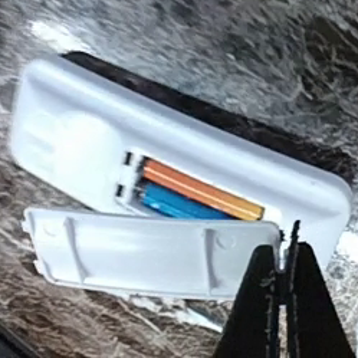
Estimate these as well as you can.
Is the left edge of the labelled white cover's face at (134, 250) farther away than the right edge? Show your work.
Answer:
Normal (right, down, forward): x=-0.16, y=0.51, z=-0.85
Result: Yes.
